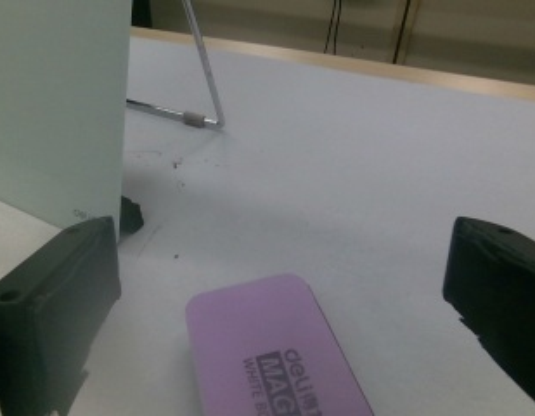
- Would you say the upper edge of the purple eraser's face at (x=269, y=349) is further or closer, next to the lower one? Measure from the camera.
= further
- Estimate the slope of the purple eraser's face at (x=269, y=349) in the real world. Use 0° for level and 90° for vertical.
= 1°
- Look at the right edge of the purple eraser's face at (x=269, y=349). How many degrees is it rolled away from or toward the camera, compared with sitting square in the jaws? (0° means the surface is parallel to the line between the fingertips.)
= 2° toward
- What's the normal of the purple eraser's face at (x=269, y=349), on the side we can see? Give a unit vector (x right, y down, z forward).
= x=0.00, y=-0.76, z=-0.65
